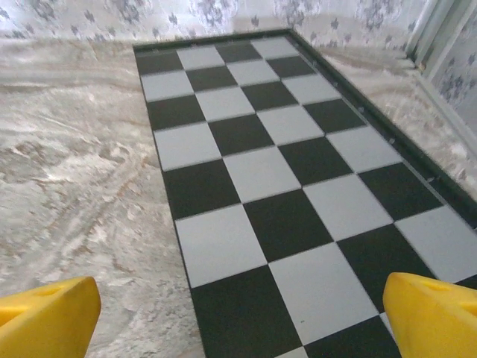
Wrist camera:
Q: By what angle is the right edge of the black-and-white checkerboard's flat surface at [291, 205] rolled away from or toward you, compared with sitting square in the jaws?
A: Away by 3°
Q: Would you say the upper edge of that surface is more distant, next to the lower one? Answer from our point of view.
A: Yes
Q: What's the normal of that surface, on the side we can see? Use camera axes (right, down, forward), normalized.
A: x=0.04, y=-0.64, z=-0.77
